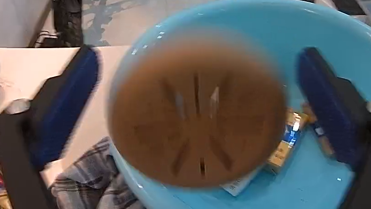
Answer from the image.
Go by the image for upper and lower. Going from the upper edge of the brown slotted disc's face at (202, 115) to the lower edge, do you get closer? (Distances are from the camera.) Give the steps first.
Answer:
Normal (right, down, forward): (-0.03, 0.40, -0.92)
Result: no
